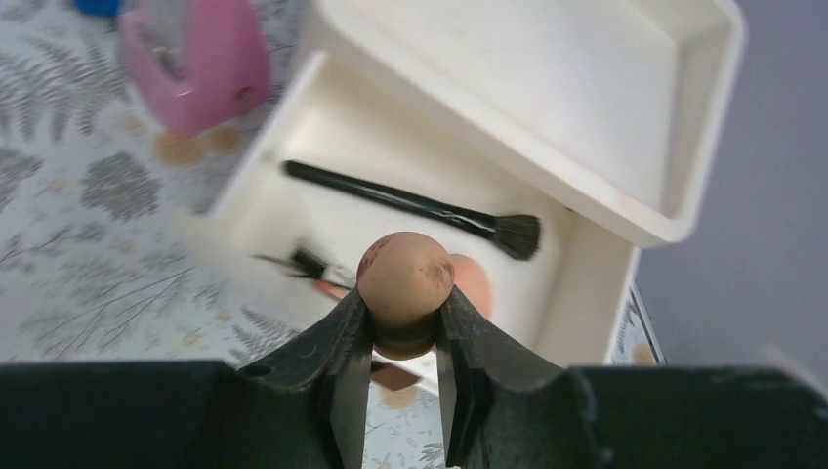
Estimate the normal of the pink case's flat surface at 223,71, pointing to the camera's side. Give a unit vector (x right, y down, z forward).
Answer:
[0.62, 0.78, -0.02]
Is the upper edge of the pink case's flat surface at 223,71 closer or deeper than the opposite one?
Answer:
closer
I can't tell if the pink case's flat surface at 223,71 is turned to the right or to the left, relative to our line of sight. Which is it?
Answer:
right
